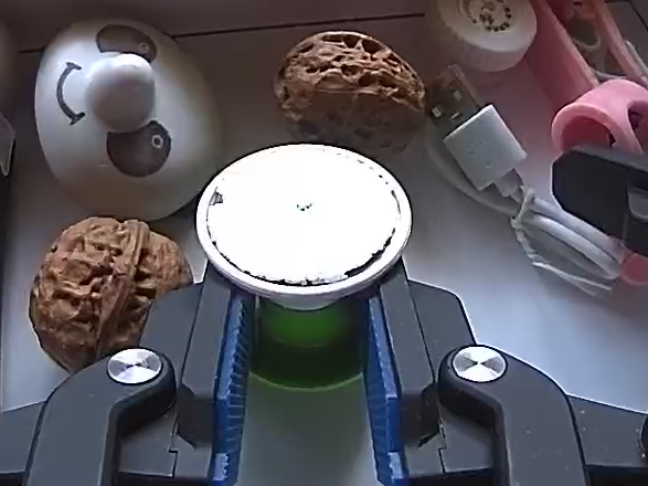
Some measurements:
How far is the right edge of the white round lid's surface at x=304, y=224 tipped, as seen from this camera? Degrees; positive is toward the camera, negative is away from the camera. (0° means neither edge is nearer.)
-1

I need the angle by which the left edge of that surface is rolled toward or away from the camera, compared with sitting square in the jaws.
0 degrees

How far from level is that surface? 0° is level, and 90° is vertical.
16 degrees

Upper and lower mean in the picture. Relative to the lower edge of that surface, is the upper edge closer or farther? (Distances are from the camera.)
Farther

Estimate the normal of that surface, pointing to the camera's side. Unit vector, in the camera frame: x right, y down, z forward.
(0.03, -0.60, -0.80)

